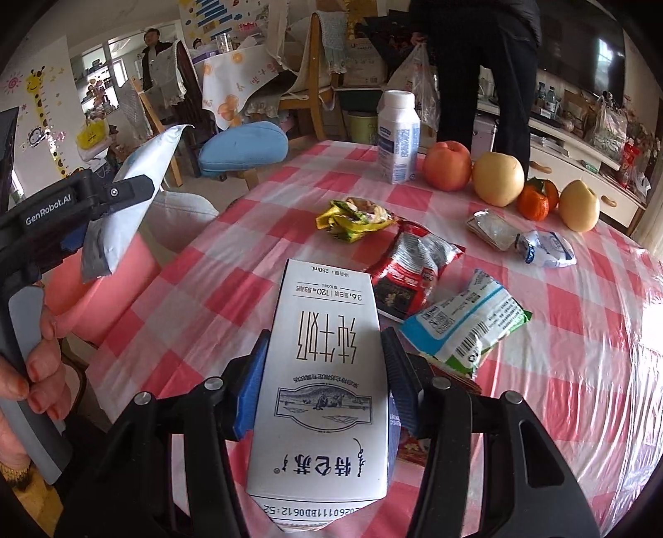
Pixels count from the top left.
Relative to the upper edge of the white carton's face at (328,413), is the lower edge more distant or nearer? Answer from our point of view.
Nearer.

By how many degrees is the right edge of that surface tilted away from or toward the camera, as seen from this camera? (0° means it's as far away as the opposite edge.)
6 degrees away from the camera.

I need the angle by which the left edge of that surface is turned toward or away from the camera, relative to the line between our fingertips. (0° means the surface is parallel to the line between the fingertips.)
5 degrees toward the camera.

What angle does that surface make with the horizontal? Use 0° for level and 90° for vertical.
14 degrees.

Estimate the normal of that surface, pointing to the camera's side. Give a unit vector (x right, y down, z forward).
(0.10, -0.76, -0.64)

